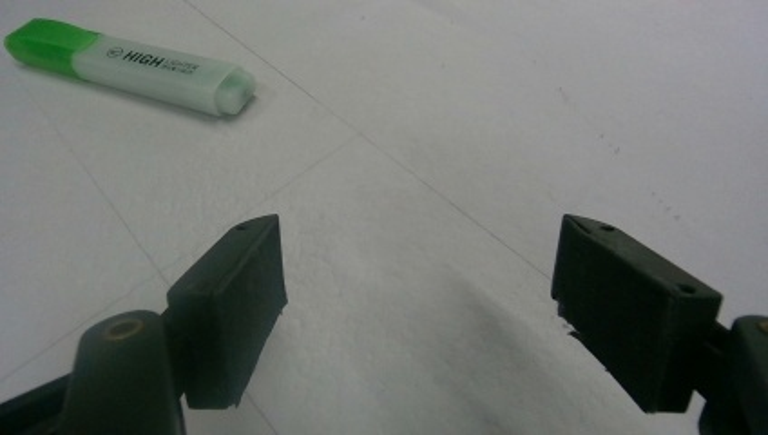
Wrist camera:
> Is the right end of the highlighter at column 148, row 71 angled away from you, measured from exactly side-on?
No
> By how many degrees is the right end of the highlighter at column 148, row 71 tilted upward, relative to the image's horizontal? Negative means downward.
-15
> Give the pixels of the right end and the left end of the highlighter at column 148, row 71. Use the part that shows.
column 253, row 98 and column 4, row 33
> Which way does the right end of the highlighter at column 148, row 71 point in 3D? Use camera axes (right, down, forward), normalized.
x=0.94, y=0.29, z=-0.18
